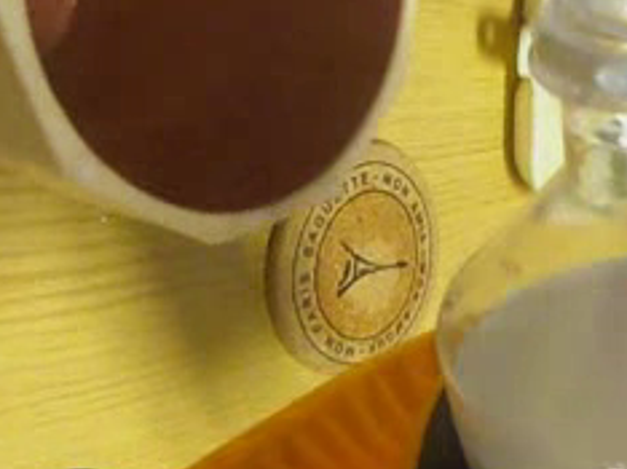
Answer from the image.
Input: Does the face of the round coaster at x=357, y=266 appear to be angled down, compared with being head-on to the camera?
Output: Yes
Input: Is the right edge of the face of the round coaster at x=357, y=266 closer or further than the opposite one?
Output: Further
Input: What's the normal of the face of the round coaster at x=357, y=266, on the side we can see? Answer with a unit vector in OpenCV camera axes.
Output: [0.74, 0.13, -0.66]
